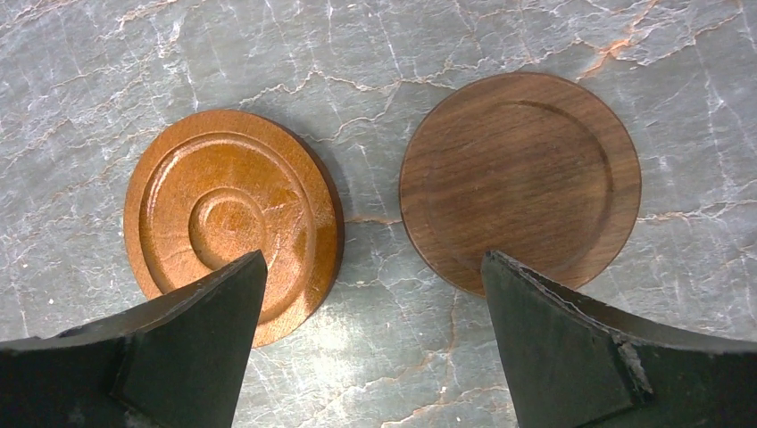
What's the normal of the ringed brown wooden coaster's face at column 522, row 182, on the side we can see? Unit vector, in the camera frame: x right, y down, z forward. [-0.22, 0.08, -0.97]
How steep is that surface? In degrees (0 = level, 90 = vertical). 0°
